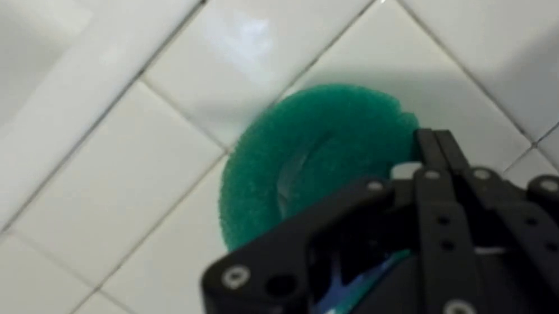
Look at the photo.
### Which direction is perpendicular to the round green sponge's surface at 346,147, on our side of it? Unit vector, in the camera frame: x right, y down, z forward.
[-0.24, 0.13, -0.96]

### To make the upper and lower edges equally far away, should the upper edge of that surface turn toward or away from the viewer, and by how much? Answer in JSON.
{"turn": "away", "degrees": 6}

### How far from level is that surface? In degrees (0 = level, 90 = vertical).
14°

